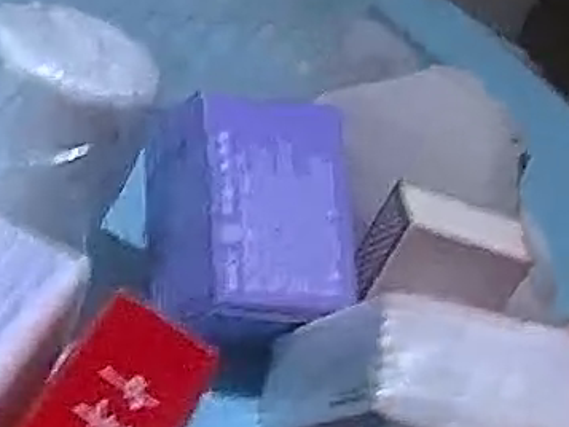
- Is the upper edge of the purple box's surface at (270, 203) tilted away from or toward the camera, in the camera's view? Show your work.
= Normal (right, down, forward): (0.45, -0.33, -0.83)
Result: away from the camera
